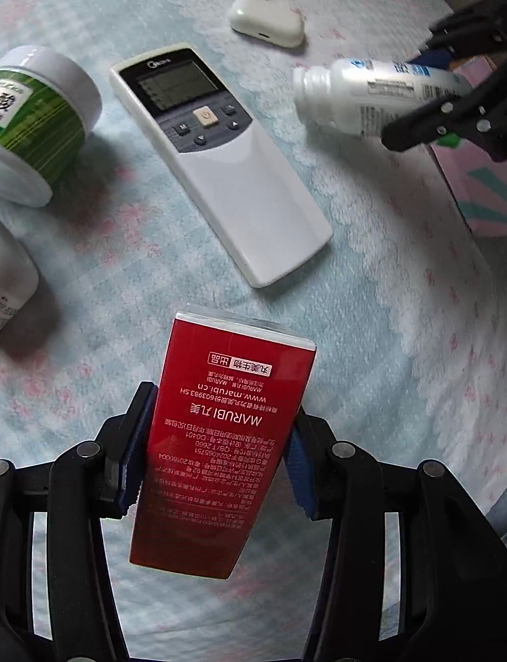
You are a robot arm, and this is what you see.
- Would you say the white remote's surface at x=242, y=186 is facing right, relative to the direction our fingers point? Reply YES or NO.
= YES
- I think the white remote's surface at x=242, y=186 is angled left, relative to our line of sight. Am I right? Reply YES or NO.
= NO
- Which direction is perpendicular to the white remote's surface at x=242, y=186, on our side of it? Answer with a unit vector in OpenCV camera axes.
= (0.30, 0.10, -0.95)
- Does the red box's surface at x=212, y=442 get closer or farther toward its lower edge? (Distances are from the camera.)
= farther
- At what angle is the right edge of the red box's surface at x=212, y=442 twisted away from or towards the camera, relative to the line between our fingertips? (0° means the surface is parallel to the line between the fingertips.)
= 0 degrees
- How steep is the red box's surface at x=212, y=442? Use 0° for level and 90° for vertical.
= 13 degrees
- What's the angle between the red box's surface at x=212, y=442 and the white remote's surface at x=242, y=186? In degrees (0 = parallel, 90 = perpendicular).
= 10 degrees
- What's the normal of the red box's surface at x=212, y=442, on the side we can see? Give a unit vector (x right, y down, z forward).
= (0.13, 0.12, -0.98)
